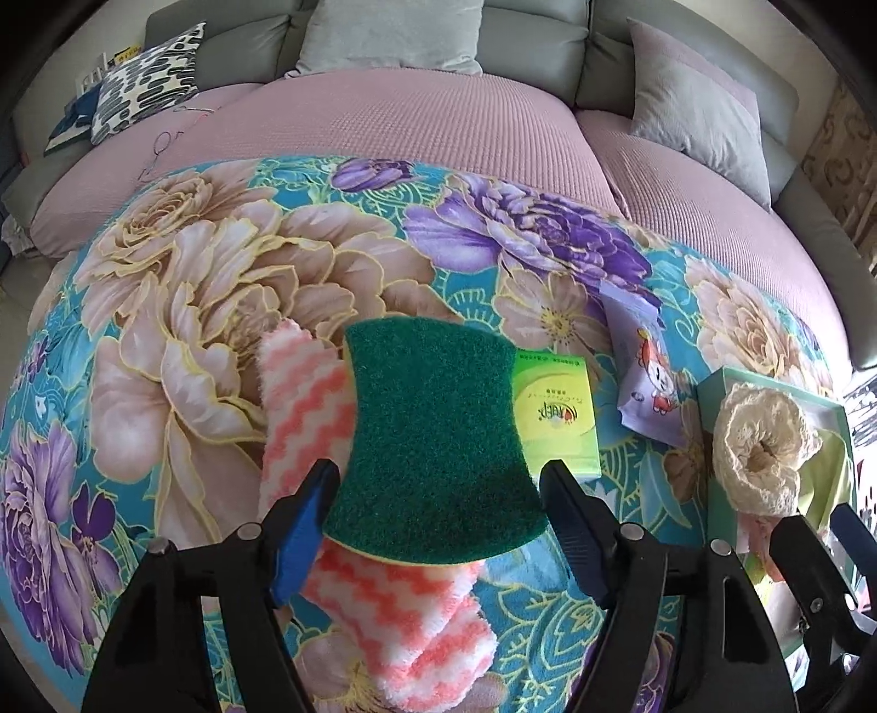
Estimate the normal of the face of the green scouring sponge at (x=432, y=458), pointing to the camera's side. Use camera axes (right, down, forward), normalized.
[0.14, -0.64, -0.75]

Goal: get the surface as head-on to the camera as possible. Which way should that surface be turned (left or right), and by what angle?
Turn it 8° left.

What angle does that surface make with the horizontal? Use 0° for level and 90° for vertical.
12°.

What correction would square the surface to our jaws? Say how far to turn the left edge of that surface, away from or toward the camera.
Turn it 7° away from the camera.

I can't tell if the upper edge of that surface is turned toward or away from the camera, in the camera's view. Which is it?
Away from the camera.

